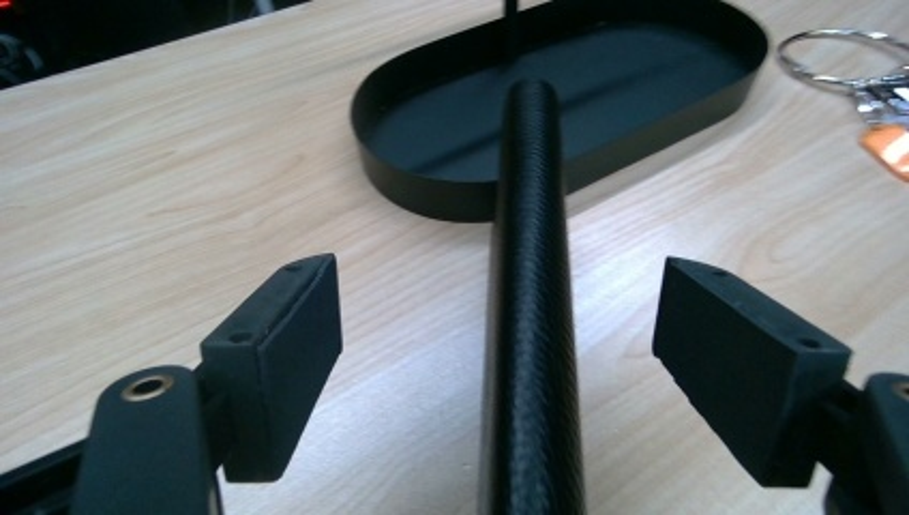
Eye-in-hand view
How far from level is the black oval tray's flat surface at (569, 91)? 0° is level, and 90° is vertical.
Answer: 2°.
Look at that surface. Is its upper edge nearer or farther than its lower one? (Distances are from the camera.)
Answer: Farther.
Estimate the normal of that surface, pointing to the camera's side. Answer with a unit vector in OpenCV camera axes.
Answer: x=-0.05, y=-0.60, z=-0.79
